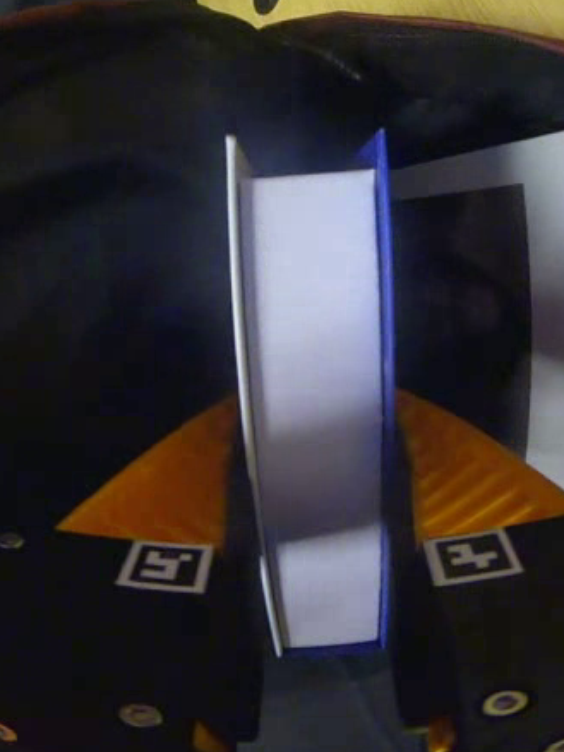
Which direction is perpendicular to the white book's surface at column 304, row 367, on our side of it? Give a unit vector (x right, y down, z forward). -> (-0.04, 0.27, -0.96)
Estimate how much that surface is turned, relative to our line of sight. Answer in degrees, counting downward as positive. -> 15
